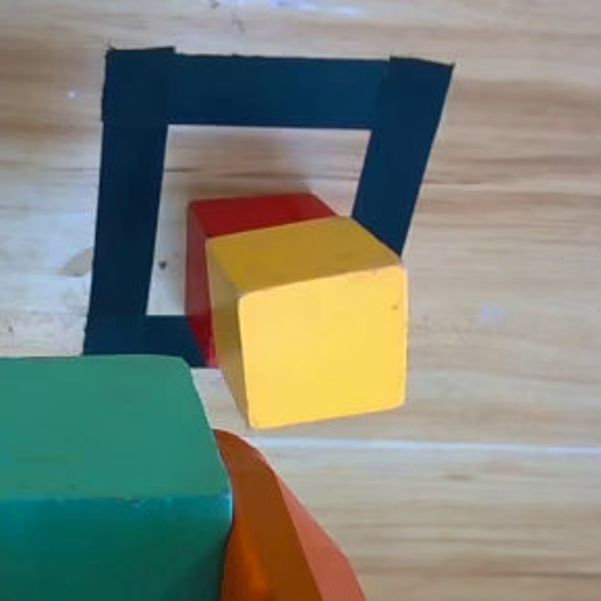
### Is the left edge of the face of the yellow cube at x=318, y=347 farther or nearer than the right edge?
Nearer

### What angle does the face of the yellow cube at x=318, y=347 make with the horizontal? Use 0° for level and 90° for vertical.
1°

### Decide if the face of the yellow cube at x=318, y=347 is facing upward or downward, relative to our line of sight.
Down

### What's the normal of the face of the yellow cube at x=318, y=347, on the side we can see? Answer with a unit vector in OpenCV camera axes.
[0.28, 0.37, -0.89]

